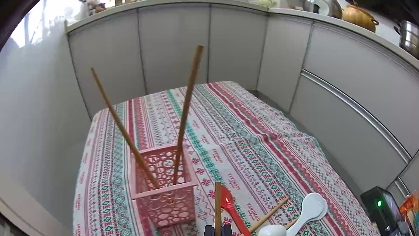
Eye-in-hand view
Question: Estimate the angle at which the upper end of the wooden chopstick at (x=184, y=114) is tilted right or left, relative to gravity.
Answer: Right by 14 deg

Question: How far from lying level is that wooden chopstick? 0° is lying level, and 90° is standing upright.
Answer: 68 deg

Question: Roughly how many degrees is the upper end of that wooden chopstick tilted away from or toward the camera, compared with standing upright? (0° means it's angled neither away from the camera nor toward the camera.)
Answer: Away by 18 deg

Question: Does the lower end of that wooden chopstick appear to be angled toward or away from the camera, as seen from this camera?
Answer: Away

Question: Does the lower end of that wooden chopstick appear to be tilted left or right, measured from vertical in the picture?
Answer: Left

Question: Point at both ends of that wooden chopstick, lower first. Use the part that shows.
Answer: (x=174, y=185) and (x=201, y=45)

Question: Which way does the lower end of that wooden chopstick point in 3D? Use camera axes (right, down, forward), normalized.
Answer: (-0.22, 0.96, 0.19)

